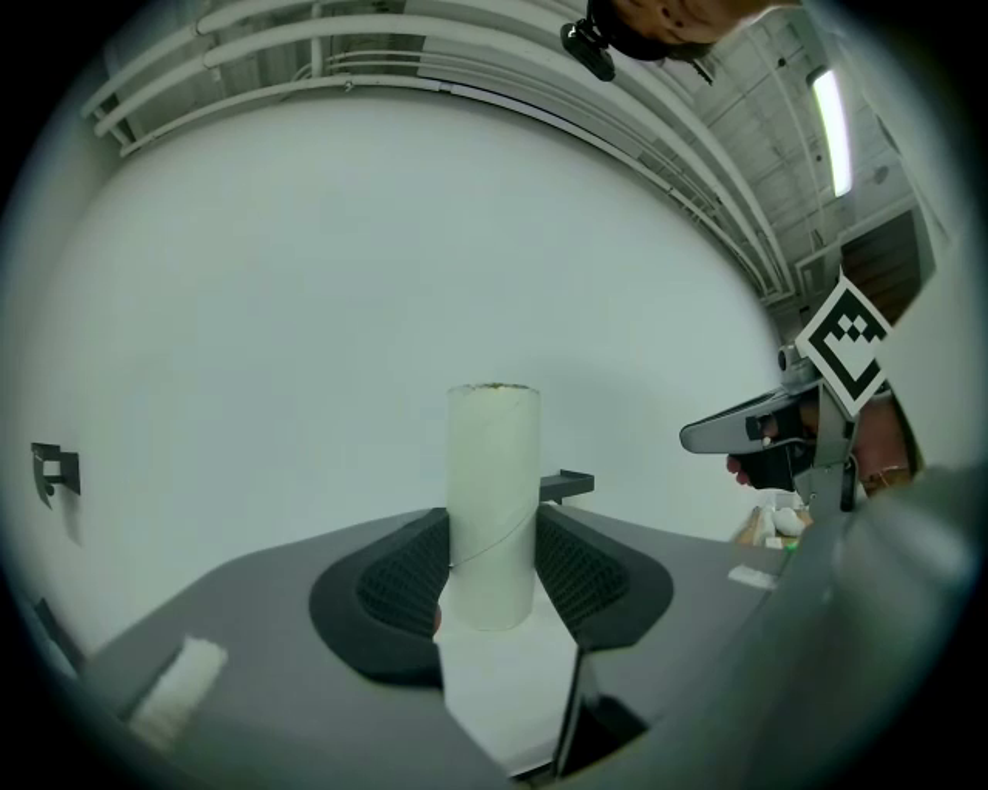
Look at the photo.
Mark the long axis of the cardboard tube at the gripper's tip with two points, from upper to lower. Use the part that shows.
[497, 383] and [485, 630]
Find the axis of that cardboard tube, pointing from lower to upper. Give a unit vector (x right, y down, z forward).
x=0.05, y=-0.99, z=0.11
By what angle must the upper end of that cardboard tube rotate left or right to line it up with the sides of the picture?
Turn it 3 degrees left
